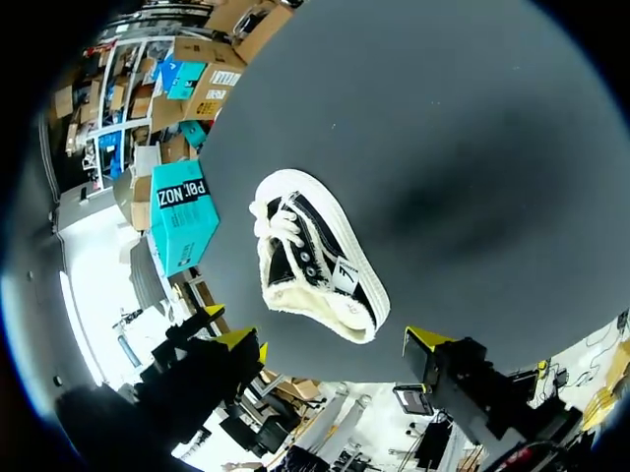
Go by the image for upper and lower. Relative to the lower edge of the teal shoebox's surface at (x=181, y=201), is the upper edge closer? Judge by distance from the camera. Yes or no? no
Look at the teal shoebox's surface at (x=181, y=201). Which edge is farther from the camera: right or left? right
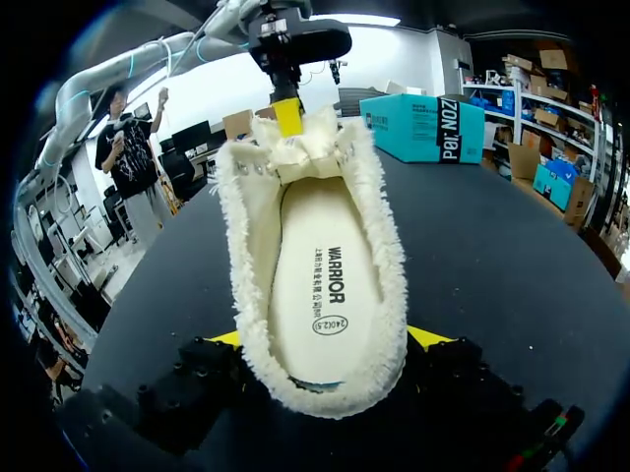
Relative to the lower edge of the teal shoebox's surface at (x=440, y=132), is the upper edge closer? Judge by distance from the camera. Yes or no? yes
